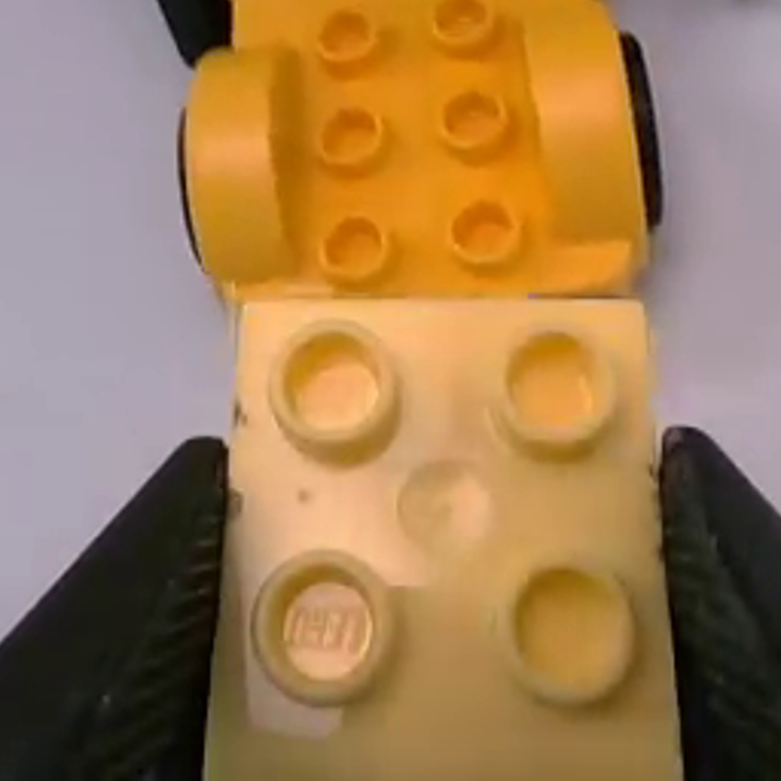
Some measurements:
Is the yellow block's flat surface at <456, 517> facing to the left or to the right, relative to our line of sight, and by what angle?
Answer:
0 deg
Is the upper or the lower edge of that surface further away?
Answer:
upper
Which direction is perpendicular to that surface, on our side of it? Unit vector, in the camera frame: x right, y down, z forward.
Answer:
[-0.04, -0.24, -0.97]
